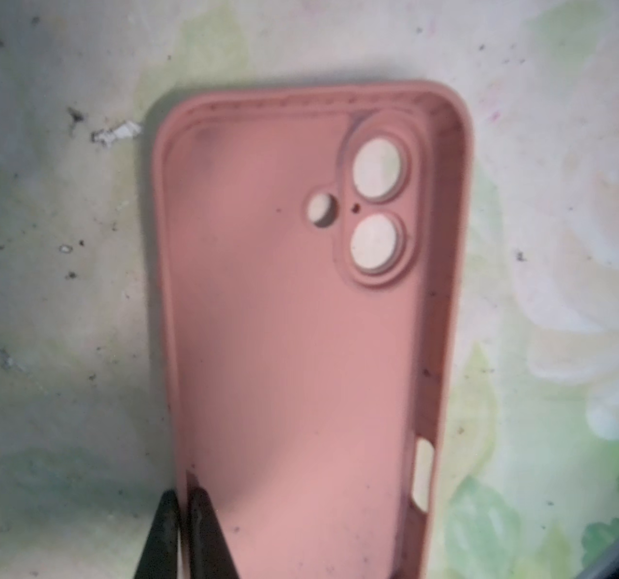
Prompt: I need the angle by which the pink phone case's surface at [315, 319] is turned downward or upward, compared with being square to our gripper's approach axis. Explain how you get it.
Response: Normal (right, down, forward): [0.42, 0.14, -0.90]
Fingers: [-0.34, -0.38, 0.86]
Result: Up by 14 deg.

